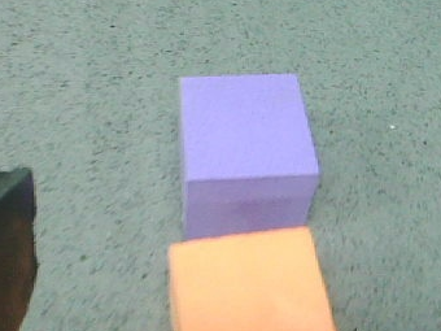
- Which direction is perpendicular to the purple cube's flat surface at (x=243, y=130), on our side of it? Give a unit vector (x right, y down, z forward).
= [0.03, -0.54, -0.84]
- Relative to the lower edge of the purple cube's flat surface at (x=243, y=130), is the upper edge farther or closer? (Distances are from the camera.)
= farther
